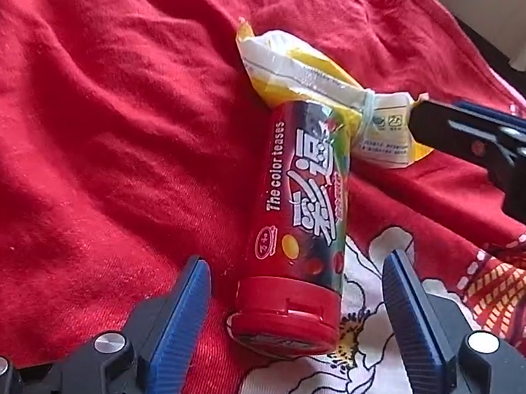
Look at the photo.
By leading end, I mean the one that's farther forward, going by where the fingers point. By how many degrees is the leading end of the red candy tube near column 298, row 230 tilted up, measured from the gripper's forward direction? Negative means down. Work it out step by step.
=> Ends: upper column 312, row 101; lower column 283, row 357
Axis, lower to upper (right, down, forward): x=0.15, y=-0.86, z=0.50
Fingers: x=0.06, y=-0.33, z=0.94
Result: 40
